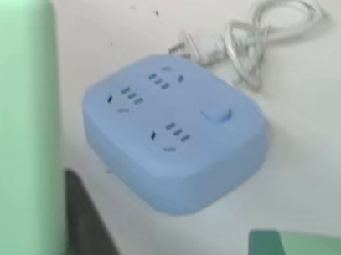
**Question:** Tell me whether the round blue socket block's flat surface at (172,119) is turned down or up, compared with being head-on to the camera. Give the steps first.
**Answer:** Normal (right, down, forward): (0.01, -0.76, -0.65)
Result: up

